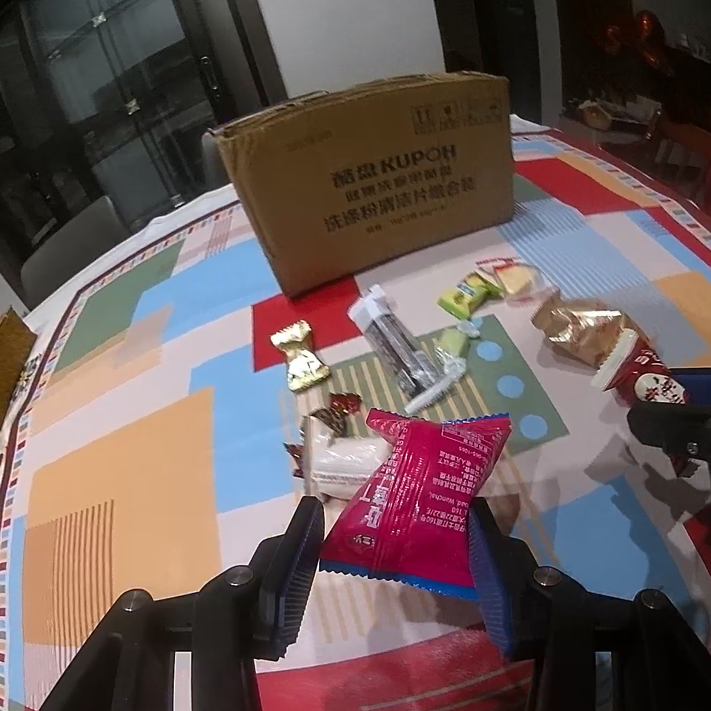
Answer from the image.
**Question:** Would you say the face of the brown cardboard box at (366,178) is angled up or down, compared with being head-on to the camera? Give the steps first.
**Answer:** Normal (right, down, forward): x=0.31, y=0.64, z=-0.71
Result: down

